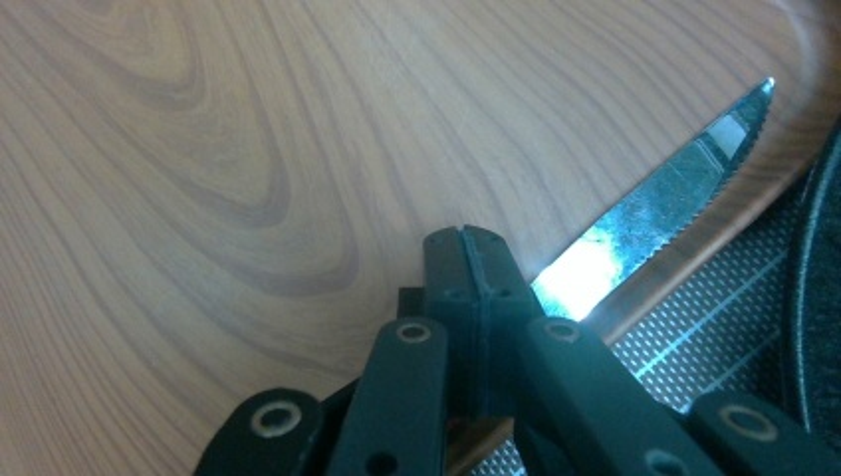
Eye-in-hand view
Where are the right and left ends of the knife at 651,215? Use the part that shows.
788,88 and 545,313

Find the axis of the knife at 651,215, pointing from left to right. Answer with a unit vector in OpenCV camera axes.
(0.73, -0.68, -0.02)

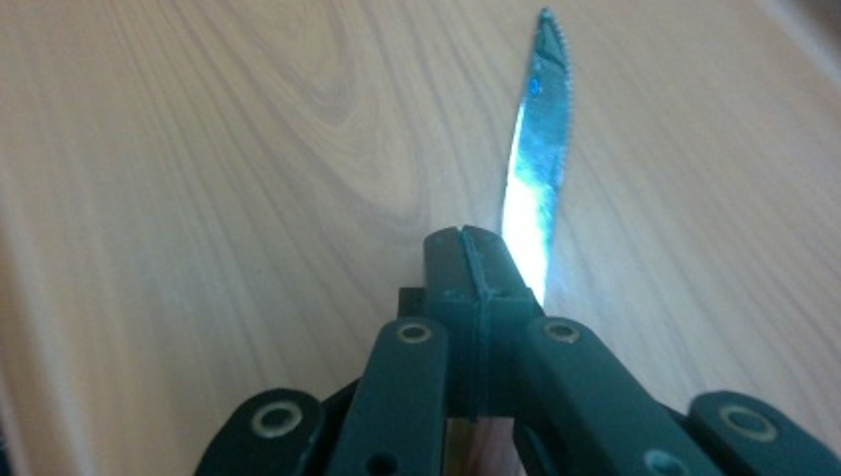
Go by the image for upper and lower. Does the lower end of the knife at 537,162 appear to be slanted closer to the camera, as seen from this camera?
yes

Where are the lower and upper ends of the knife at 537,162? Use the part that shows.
521,299 and 555,8

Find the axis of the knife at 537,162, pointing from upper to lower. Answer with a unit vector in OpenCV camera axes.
(-0.16, 0.97, -0.18)

